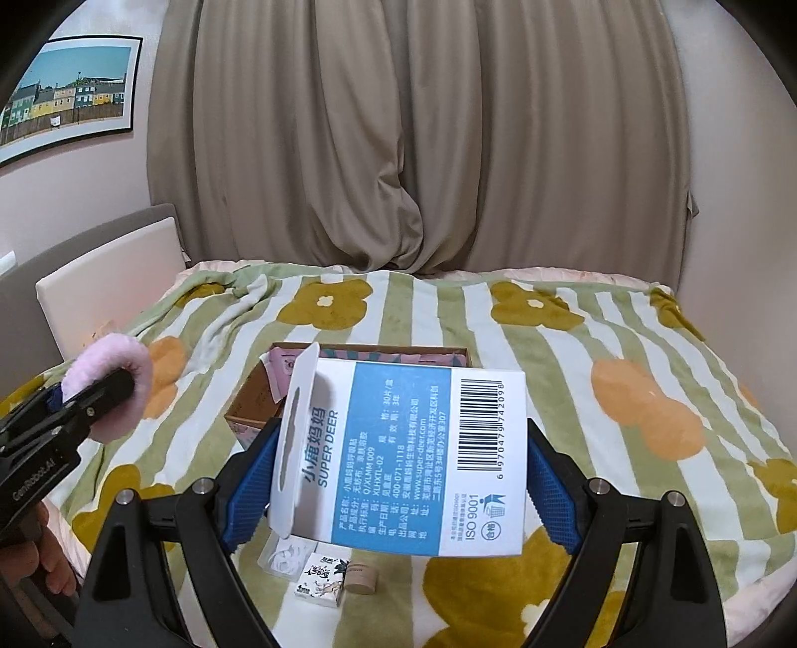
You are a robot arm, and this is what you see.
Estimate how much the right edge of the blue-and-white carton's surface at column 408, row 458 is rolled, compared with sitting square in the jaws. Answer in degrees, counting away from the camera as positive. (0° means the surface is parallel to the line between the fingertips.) -1
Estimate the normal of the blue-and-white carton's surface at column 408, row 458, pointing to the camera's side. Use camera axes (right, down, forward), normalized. [-0.02, -0.50, -0.87]
